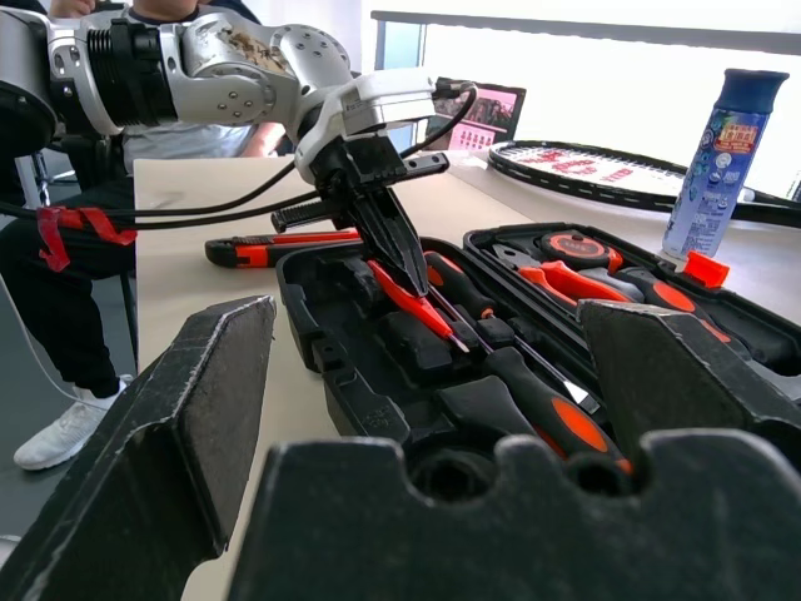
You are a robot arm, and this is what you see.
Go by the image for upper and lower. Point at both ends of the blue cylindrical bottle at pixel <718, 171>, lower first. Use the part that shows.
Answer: <683, 259> and <760, 70>
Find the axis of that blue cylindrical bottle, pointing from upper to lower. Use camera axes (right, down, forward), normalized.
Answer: [-0.10, 0.87, 0.48]
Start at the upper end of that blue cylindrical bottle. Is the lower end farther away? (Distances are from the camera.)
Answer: Yes
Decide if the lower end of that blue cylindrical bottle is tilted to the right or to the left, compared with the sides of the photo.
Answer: Left
